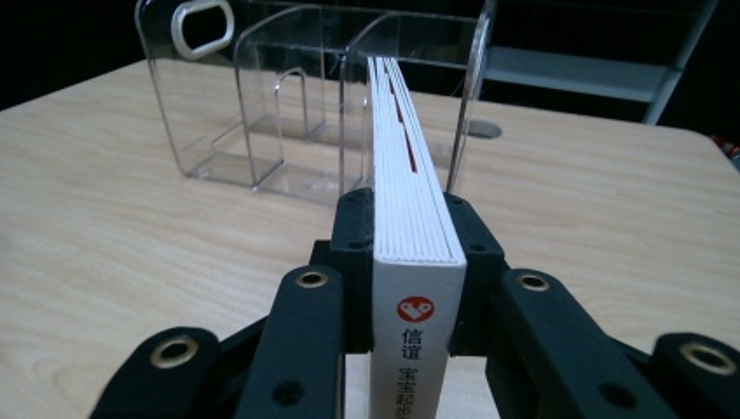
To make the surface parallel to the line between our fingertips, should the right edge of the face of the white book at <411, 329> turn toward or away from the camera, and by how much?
0°
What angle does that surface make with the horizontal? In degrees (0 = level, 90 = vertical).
81°
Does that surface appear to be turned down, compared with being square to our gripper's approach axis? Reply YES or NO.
YES
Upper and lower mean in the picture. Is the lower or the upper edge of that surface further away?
The lower edge
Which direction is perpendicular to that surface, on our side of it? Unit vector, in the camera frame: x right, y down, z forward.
(0.01, 0.49, -0.87)
